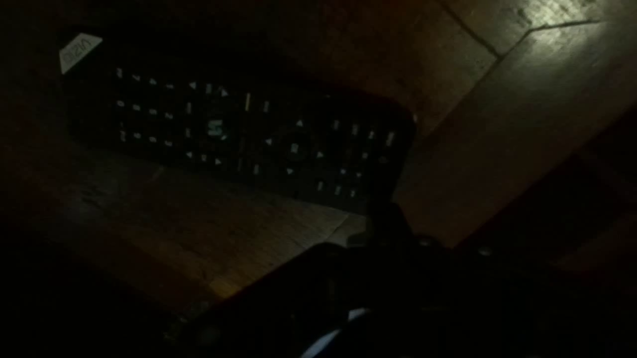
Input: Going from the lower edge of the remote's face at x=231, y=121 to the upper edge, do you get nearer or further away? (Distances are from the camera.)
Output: nearer
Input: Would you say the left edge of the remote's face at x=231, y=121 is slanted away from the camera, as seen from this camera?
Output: yes
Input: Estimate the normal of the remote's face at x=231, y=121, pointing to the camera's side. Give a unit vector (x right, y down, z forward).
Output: (-0.09, 0.47, -0.87)
